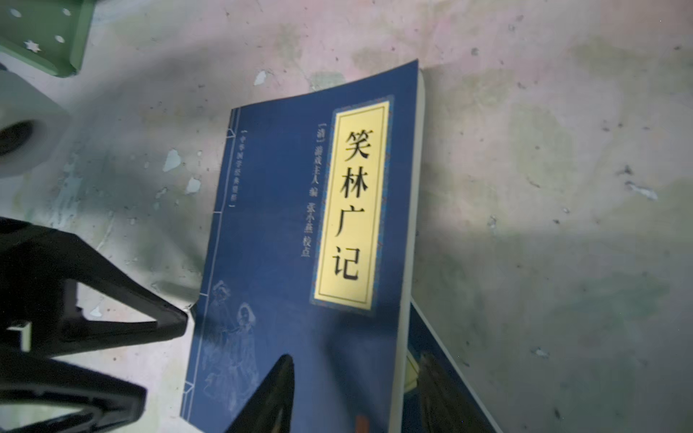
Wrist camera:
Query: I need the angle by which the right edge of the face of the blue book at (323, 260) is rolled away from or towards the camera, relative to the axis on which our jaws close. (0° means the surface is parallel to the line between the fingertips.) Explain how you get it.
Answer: Normal (right, down, forward): [-0.47, -0.21, -0.86]
Line between the fingertips: [1.00, 0.00, -0.01]
Result: 27° towards the camera.
